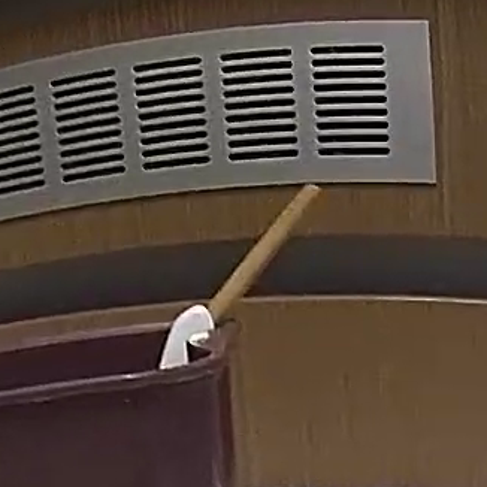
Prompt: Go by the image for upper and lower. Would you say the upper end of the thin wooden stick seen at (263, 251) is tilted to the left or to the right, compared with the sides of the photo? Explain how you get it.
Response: Ends: upper (317, 184); lower (211, 319)
Result: Right.

